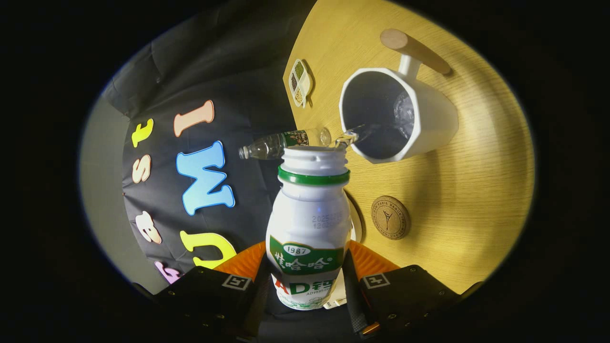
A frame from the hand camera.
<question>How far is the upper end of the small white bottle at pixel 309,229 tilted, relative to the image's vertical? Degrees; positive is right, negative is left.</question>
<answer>4</answer>
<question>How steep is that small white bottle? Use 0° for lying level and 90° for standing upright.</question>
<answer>14°</answer>
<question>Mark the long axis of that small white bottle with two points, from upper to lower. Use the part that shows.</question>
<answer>314,146 and 303,310</answer>
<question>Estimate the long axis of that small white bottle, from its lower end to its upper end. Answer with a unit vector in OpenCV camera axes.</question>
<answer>(0.05, -1.00, -0.07)</answer>
